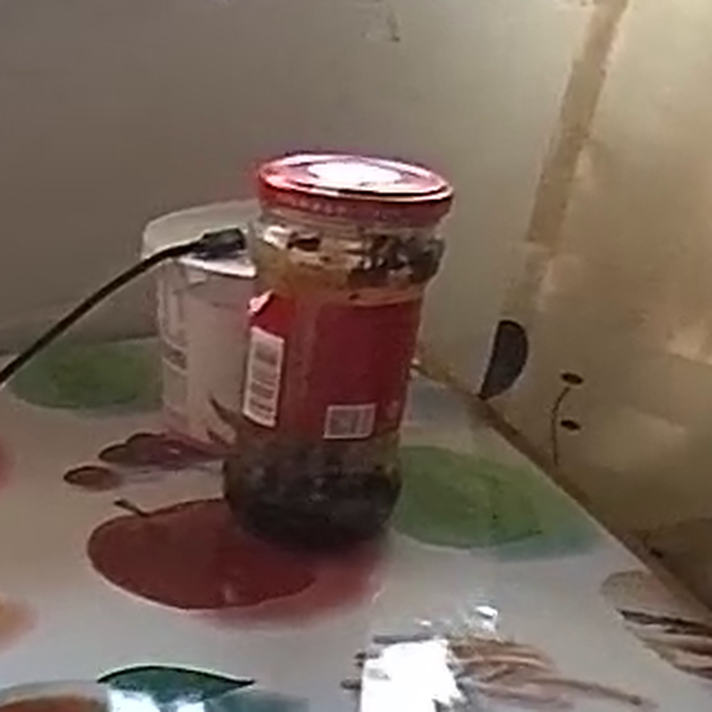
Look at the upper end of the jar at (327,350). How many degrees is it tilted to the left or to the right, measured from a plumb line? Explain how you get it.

Ends: upper (352,154); lower (307,549)
Axis, lower to upper (right, down, forward): x=0.09, y=-0.94, z=-0.34
Up: x=0.12, y=-0.93, z=-0.35
Result: 2° left

